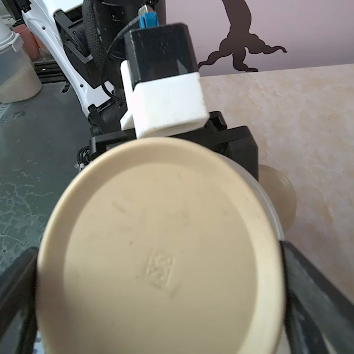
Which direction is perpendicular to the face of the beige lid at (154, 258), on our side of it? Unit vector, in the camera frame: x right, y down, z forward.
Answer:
(-0.04, -0.15, -0.99)
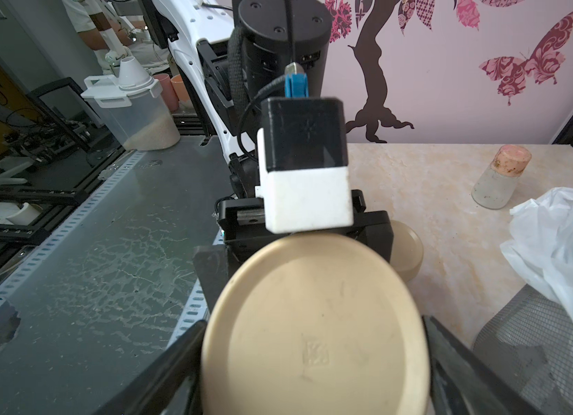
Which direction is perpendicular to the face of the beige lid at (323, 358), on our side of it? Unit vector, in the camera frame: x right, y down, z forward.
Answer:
(-0.07, -0.30, -0.95)
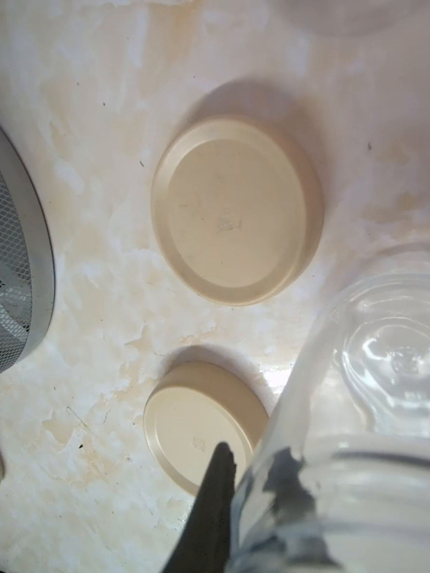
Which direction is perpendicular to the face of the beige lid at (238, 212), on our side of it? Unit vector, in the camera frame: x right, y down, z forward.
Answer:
(-0.47, 0.33, -0.81)
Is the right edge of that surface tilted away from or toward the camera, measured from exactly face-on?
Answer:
toward
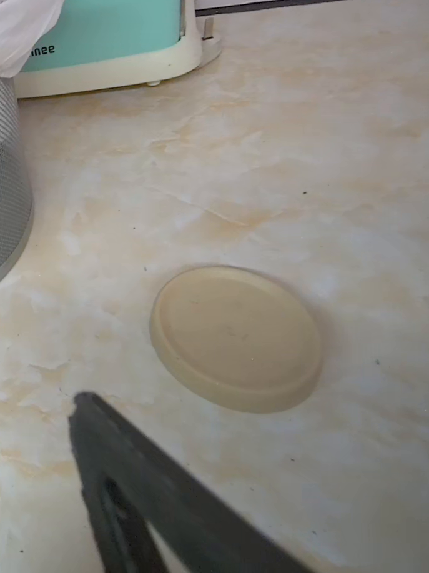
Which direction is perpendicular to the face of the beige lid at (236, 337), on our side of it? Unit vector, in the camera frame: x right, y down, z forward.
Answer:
(0.16, -0.50, -0.85)
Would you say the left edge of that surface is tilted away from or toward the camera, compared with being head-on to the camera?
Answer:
toward
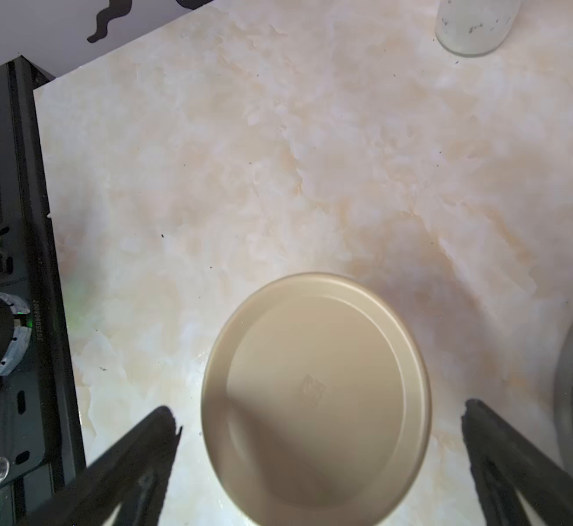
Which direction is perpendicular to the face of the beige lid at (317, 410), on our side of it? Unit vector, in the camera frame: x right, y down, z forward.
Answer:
(-0.24, -0.20, -0.95)
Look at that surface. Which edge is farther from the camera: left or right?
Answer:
left
